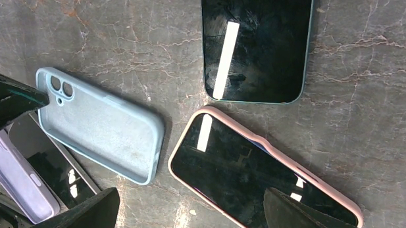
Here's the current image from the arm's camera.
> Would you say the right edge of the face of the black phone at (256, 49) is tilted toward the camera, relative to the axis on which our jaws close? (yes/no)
Yes.
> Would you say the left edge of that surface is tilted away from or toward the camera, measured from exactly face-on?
Away from the camera.
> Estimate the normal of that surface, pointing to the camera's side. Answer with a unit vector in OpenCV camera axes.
x=-0.40, y=0.24, z=-0.88
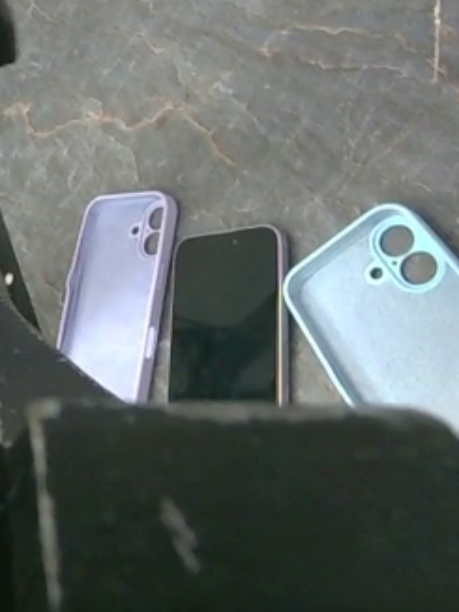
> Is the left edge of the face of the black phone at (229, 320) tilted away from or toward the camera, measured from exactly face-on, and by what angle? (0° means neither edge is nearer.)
Away from the camera by 34 degrees.
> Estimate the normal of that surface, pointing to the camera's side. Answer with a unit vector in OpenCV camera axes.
x=-0.55, y=-0.21, z=-0.81
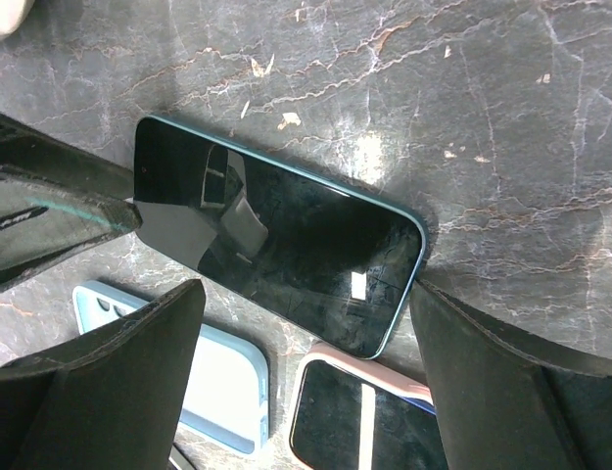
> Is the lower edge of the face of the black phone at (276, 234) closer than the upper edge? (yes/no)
No.
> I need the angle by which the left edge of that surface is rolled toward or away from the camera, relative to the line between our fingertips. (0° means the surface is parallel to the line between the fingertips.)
Away from the camera by 28 degrees.
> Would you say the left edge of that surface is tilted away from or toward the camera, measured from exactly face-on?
Away from the camera.
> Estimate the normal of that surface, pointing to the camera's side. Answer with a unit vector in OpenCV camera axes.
x=-0.48, y=0.29, z=-0.83
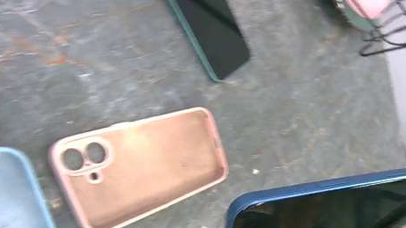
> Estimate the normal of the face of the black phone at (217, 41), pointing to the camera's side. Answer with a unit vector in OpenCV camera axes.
x=0.60, y=-0.21, z=-0.77
